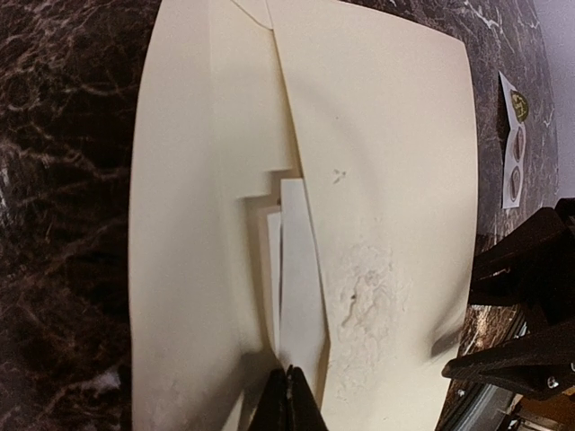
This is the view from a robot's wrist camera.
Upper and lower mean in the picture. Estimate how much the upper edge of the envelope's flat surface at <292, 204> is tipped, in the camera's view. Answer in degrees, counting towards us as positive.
4

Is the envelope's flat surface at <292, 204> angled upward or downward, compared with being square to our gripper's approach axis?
Up

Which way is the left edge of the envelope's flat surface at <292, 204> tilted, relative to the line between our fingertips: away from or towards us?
Towards

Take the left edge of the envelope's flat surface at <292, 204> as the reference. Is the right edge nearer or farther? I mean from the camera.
Farther

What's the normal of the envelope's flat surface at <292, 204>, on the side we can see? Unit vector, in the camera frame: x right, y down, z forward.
x=0.53, y=0.09, z=-0.84

